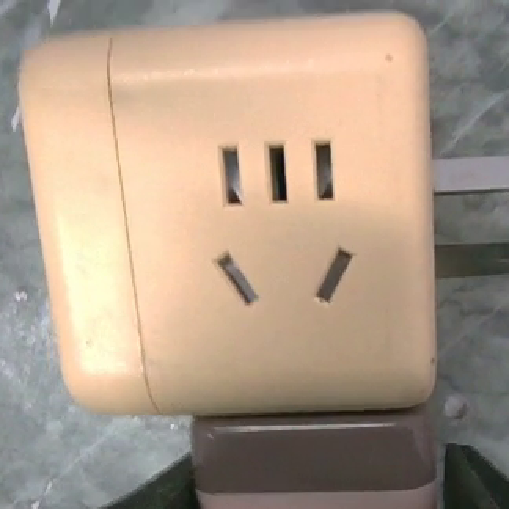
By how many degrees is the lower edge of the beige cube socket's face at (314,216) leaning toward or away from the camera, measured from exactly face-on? Away from the camera by 2°
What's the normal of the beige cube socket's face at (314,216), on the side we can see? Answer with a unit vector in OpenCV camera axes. [-0.21, 0.09, -0.97]
